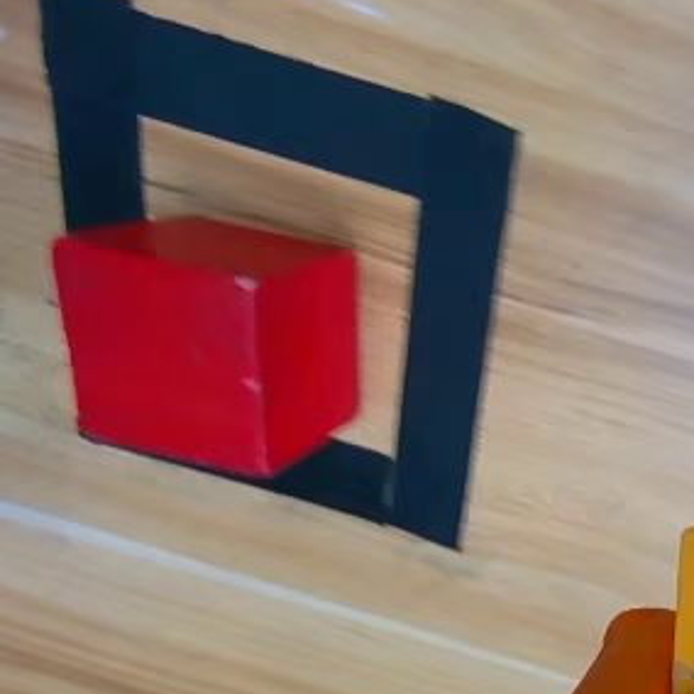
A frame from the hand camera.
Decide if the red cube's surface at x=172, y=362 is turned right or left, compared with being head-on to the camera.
left
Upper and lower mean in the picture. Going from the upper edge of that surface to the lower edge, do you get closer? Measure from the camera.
no
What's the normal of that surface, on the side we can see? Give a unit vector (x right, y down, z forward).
[-0.50, 0.26, -0.82]
